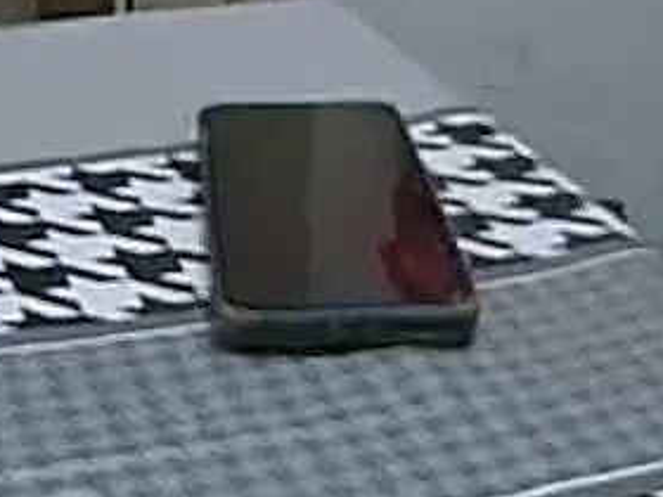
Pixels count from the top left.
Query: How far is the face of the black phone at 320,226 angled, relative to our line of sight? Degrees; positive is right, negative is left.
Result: 2
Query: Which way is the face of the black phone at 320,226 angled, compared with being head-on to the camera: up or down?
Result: Up
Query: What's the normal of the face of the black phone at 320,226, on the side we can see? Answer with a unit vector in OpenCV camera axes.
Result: [0.02, -0.89, -0.46]
